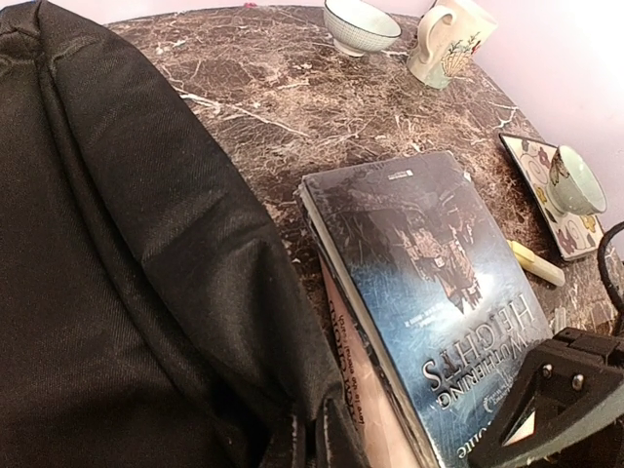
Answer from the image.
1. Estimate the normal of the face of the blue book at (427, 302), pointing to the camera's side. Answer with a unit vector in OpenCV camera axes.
x=0.28, y=-0.45, z=-0.85
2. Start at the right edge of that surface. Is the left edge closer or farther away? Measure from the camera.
Closer
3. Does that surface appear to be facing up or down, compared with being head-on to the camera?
Up
